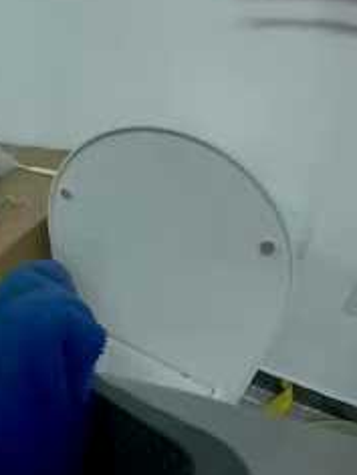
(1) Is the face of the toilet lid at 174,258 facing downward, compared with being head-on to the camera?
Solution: Yes.
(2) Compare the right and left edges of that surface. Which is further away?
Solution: Left.
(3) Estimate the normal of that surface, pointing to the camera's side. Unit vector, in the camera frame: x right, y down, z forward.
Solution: x=-0.37, y=0.54, z=-0.75
